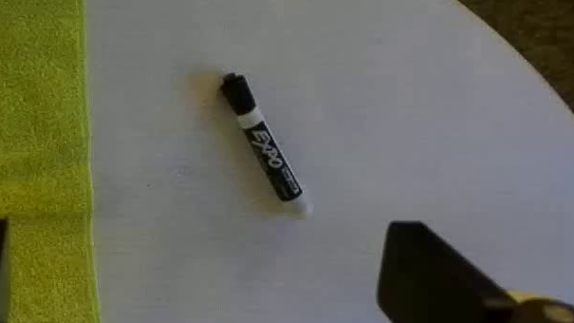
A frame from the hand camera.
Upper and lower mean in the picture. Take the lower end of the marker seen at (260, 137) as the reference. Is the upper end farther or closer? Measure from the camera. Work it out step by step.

Ends: upper (226, 74); lower (294, 201)
Axis, lower to upper (right, down, forward): (-0.41, -0.82, -0.40)
Result: closer

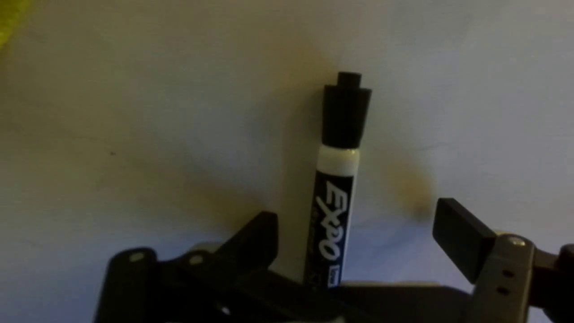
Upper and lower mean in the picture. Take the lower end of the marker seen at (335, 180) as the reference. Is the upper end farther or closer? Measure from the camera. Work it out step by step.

Ends: upper (349, 72); lower (320, 289)
Axis, lower to upper (right, down, forward): (0.09, -0.97, -0.24)
Result: closer

